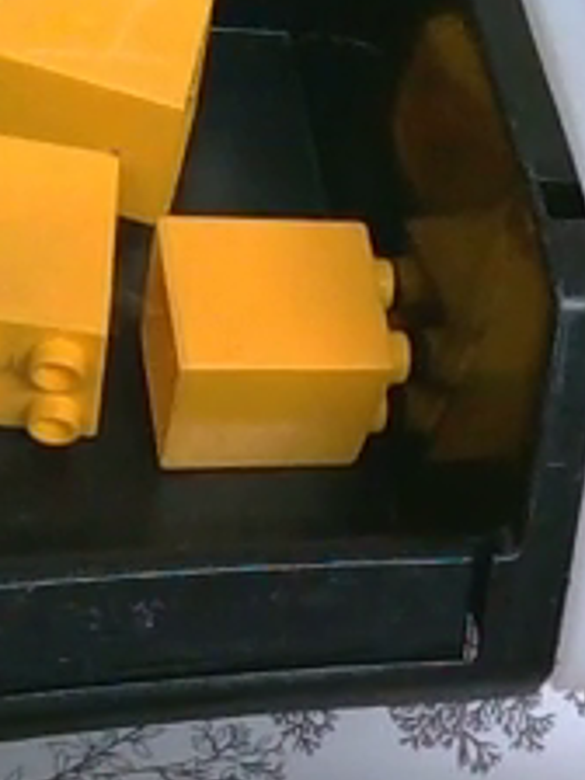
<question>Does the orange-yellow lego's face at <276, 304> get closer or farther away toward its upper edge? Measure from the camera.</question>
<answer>Farther away.</answer>
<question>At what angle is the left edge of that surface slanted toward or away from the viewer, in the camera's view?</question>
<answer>Toward by 14°.</answer>
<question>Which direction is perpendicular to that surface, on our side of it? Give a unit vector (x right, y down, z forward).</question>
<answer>(0.20, -0.54, -0.82)</answer>
